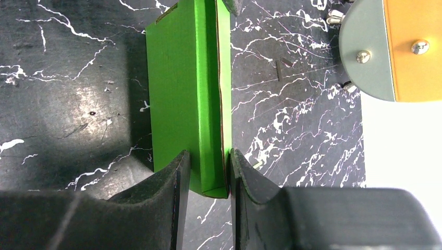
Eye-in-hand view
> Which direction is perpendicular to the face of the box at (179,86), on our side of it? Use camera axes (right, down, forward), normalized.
(-0.77, 0.08, -0.63)
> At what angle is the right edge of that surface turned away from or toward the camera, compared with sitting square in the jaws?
toward by 51°
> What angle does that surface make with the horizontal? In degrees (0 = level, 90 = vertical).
87°
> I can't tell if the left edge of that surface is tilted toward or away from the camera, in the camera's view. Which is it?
away
